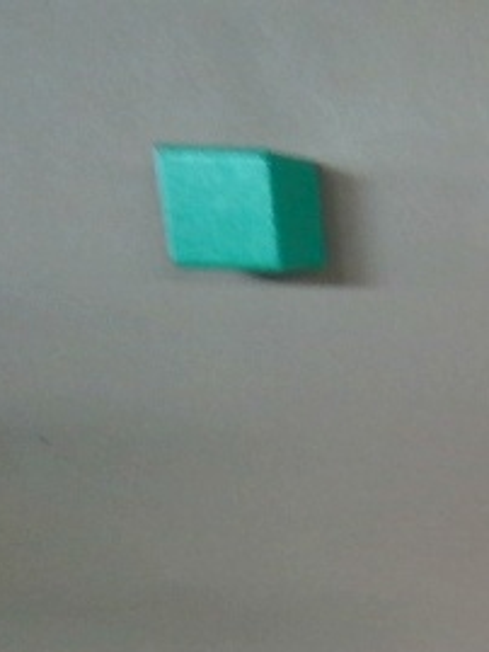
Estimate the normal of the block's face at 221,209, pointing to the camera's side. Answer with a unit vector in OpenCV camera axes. (-0.43, 0.11, -0.90)
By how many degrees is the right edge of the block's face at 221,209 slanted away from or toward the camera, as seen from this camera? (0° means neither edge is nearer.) 26 deg toward
